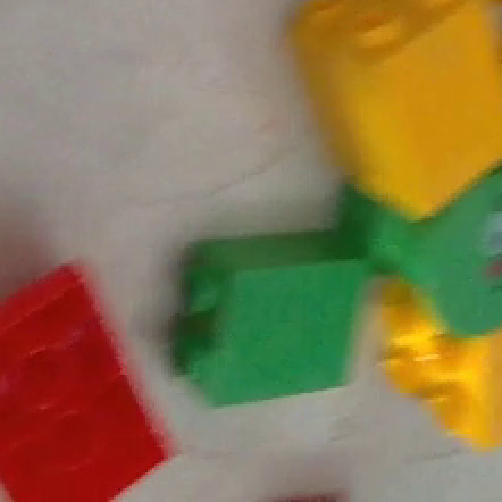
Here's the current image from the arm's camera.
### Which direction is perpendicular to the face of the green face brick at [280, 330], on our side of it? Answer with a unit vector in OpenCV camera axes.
[0.53, 0.41, -0.74]

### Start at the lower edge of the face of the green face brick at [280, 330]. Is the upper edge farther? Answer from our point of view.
nope

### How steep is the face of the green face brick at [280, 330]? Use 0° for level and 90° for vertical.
0°

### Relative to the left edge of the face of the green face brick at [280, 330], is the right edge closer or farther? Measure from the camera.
farther

